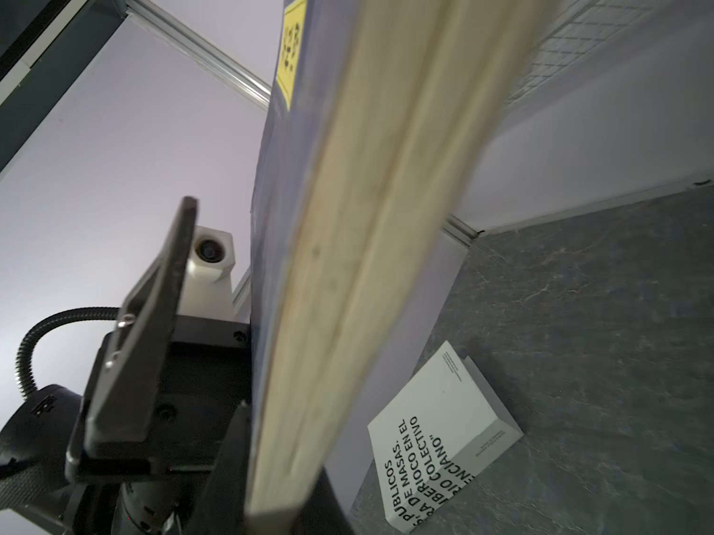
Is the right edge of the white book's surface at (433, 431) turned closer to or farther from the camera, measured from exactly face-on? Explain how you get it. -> Normal (right, down, forward): x=-0.81, y=-0.51, z=-0.29
Result: closer
